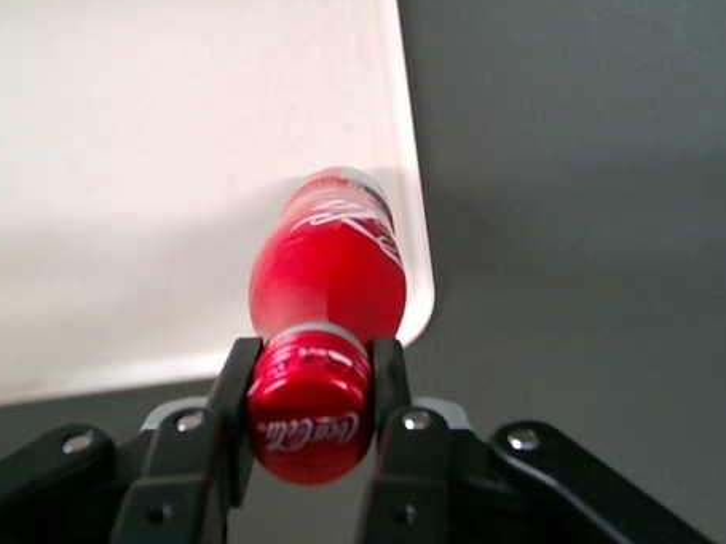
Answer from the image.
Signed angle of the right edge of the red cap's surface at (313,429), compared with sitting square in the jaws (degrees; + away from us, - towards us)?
3
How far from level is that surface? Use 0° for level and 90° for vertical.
2 degrees
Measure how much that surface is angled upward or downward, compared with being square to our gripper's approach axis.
1 degree downward
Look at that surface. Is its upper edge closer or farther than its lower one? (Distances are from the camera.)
closer
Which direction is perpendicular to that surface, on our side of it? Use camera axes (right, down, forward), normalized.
[0.07, 0.32, -0.94]
